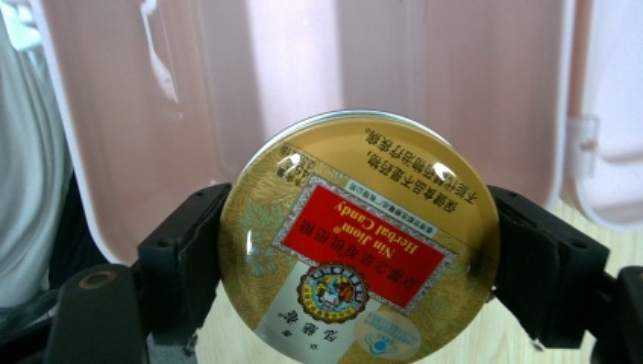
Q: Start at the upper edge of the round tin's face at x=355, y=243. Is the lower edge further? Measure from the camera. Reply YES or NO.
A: YES
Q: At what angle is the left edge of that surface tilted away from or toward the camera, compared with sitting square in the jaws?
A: 2° away
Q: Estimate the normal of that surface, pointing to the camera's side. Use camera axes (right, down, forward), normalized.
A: x=-0.03, y=0.22, z=-0.97
